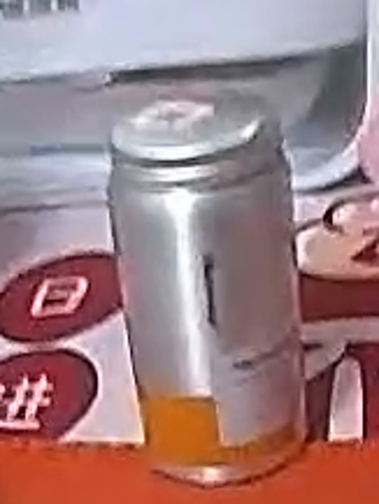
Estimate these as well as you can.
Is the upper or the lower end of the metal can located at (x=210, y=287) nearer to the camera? upper
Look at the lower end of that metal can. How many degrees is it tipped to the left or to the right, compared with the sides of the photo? right by 6 degrees
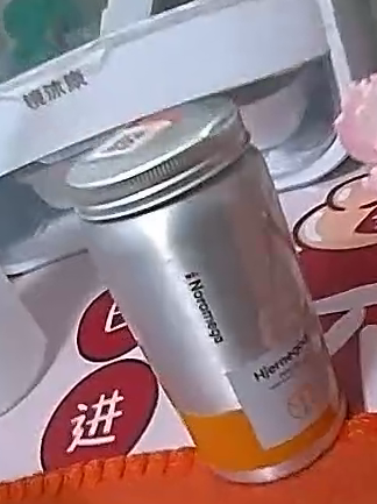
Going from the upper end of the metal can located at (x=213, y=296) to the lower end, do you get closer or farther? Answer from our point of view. farther
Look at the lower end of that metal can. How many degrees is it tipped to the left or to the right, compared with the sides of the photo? right by 21 degrees
